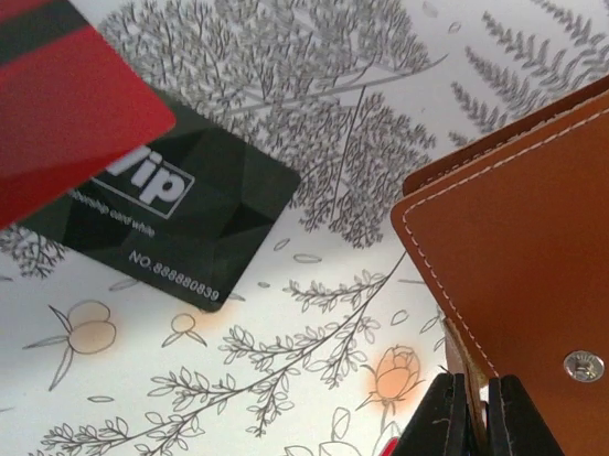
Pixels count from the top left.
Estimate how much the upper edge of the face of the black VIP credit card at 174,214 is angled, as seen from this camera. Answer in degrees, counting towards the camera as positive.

-8

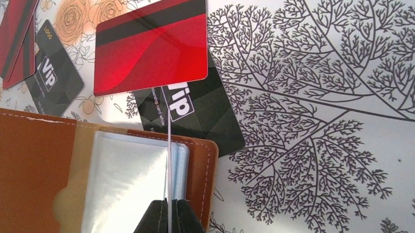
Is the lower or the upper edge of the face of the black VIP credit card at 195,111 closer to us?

The lower edge.

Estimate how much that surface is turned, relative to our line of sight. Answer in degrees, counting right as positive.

-26

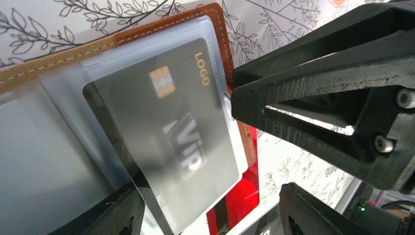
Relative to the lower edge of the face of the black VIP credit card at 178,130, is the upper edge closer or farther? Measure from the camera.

Closer.

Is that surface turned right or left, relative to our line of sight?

Right.

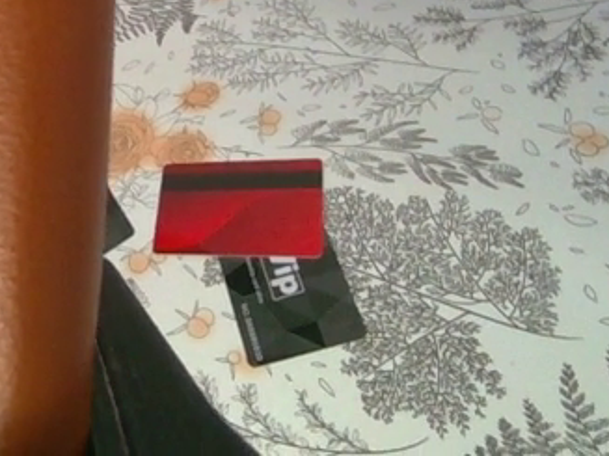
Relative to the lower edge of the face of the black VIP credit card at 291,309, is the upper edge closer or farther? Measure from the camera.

Farther.

